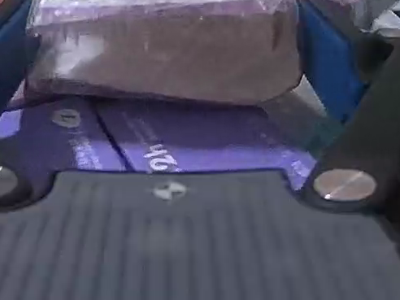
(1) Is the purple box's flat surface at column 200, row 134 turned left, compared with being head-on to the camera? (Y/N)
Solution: N
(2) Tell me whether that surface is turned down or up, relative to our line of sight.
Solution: up
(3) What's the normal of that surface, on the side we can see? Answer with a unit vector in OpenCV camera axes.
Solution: x=0.12, y=-0.52, z=-0.84
